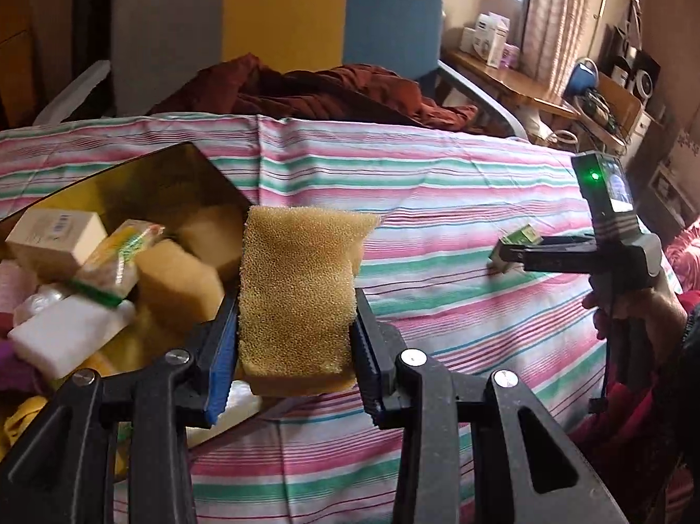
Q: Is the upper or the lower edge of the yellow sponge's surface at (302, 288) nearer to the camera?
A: Lower
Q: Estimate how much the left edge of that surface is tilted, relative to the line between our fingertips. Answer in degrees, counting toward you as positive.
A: 0
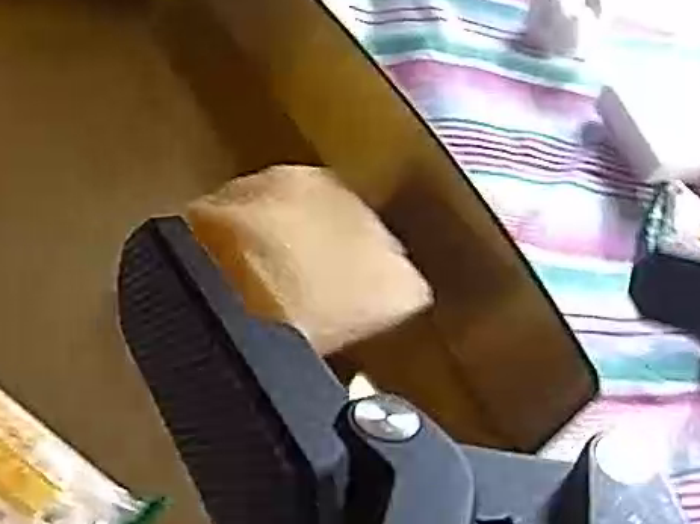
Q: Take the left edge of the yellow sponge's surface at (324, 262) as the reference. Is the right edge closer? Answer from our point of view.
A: No
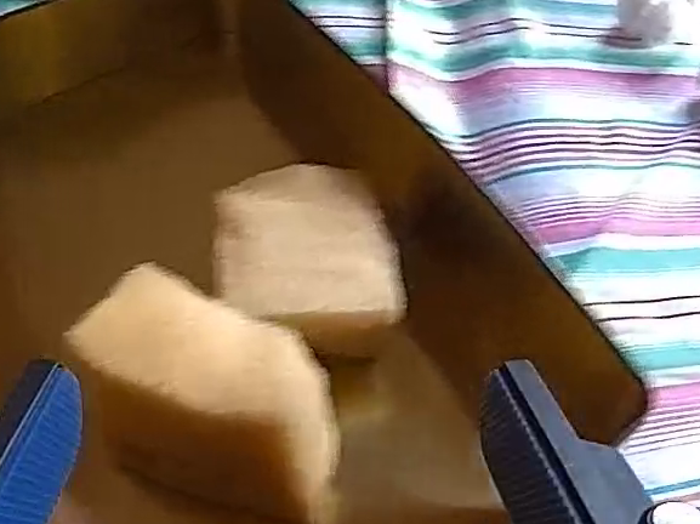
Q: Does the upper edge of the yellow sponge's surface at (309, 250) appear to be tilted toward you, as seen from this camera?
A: No
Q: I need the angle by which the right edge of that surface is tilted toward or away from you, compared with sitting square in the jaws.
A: Toward by 4 degrees
